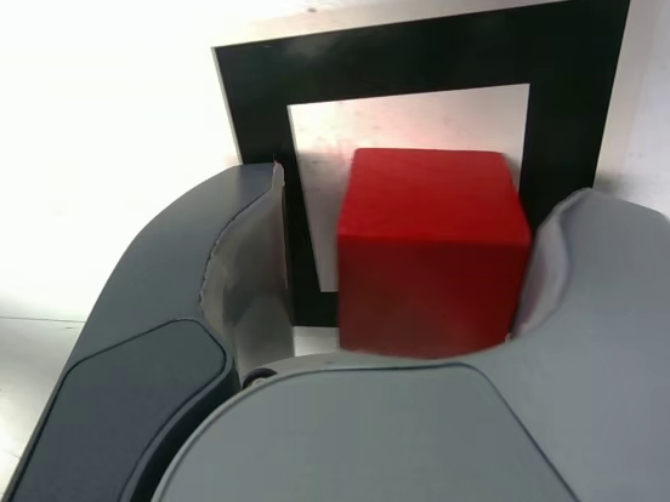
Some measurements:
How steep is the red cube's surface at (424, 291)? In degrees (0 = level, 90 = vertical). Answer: 3 degrees.
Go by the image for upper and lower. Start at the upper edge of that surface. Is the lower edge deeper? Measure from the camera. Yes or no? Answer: Yes.
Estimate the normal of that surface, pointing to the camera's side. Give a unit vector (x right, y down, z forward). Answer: x=-0.13, y=0.58, z=-0.80
